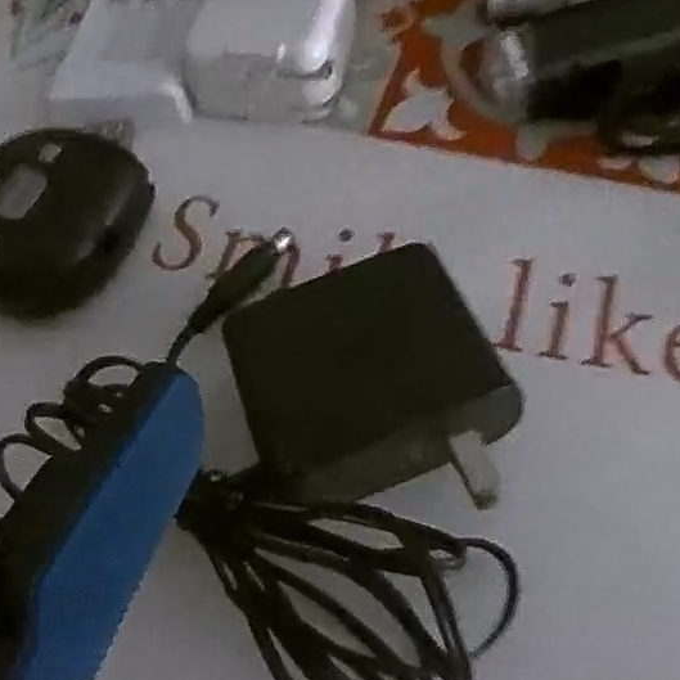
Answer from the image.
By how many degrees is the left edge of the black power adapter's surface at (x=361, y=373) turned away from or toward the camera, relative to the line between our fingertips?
Away from the camera by 1°.
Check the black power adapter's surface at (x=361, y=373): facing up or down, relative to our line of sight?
Up.
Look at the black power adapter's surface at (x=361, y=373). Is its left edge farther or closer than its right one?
Farther.
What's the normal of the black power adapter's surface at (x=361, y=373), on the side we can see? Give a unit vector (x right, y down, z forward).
[-0.16, -0.44, -0.88]
